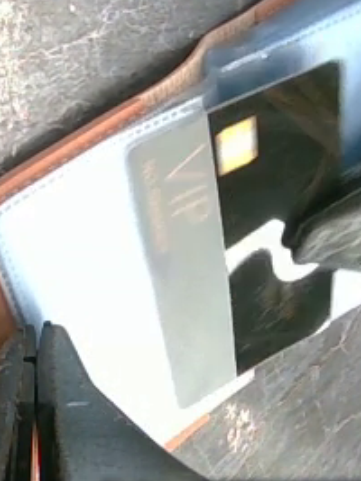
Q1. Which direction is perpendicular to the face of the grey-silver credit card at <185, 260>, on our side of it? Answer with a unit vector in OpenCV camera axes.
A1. x=0.58, y=0.40, z=-0.71

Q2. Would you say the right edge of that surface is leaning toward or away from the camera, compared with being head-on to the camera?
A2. Away

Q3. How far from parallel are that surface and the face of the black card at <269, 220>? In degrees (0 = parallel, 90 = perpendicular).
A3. 2 deg

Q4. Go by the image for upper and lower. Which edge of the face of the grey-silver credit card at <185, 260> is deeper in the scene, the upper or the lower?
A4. Lower

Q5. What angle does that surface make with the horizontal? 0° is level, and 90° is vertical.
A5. 13 deg

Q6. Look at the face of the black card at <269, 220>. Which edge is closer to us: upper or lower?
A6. Upper

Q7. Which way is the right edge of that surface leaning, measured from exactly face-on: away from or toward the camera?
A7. Away

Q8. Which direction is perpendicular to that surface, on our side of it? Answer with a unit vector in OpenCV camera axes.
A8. x=0.61, y=0.39, z=-0.69

